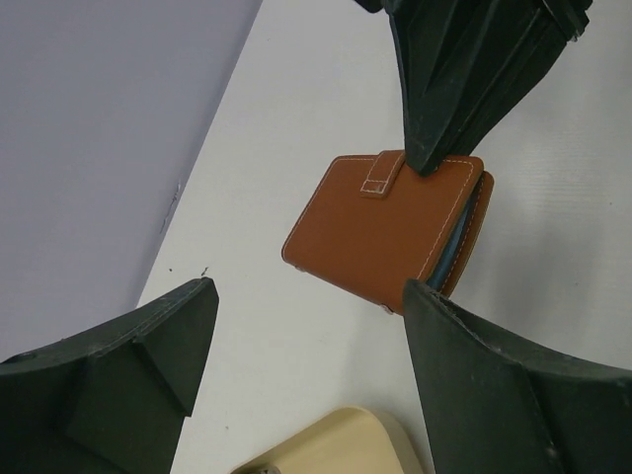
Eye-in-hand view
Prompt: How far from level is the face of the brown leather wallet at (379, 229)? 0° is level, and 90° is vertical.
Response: 8°

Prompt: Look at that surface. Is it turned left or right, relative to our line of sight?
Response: Left

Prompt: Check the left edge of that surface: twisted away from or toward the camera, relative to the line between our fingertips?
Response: Away from the camera

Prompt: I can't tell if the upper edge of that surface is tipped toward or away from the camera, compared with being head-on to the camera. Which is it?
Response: Away from the camera

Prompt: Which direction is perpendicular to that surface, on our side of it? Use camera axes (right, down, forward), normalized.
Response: (-0.65, -0.44, -0.62)

